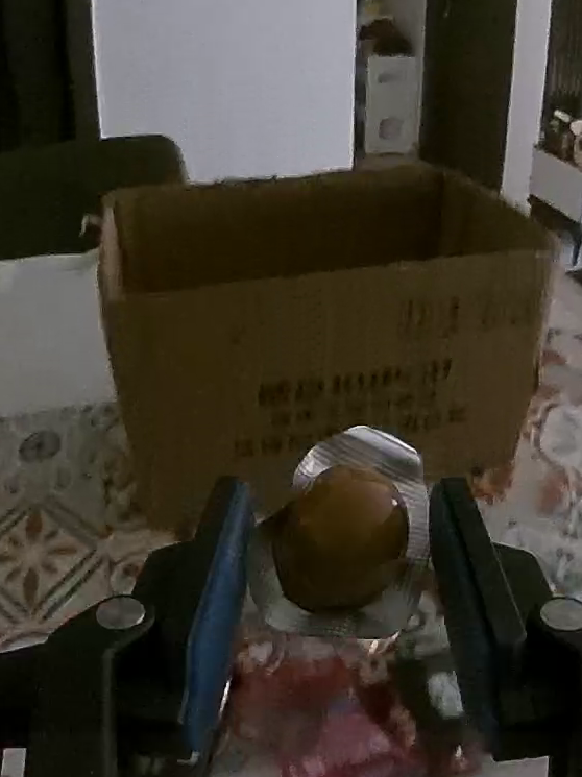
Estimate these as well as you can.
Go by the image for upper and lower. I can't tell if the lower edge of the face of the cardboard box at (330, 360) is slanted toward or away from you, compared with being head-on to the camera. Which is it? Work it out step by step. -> Normal (right, down, forward): (0.21, 0.60, -0.77)
Result: away
